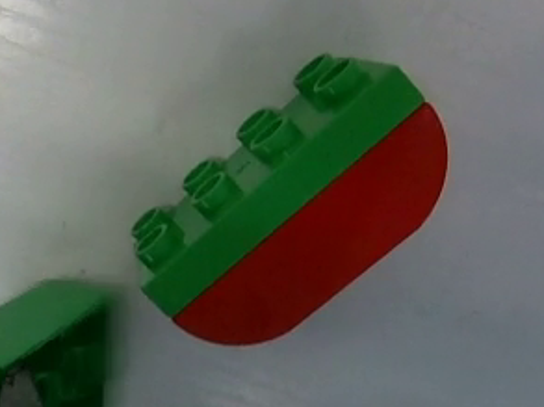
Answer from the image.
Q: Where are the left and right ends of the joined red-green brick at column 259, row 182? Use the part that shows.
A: column 142, row 289 and column 391, row 61
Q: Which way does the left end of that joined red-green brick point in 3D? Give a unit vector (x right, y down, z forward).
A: (-0.73, 0.68, -0.04)
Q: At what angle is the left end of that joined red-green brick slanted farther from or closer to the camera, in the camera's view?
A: closer to the camera by 3°
